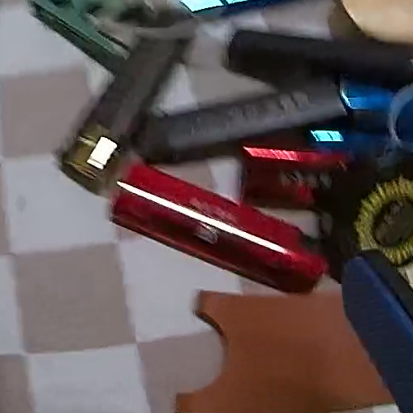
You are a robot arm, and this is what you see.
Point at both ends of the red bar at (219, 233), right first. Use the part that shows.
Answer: (324, 278) and (115, 184)
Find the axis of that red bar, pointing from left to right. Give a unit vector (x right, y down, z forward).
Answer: x=0.91, y=0.42, z=0.00
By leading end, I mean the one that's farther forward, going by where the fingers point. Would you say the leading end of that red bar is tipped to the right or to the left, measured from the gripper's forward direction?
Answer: To the left.
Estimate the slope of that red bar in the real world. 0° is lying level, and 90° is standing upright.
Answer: 0°.
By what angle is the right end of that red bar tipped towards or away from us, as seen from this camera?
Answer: 3° away from us.
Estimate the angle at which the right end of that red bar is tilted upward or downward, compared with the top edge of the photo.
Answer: 24° downward.
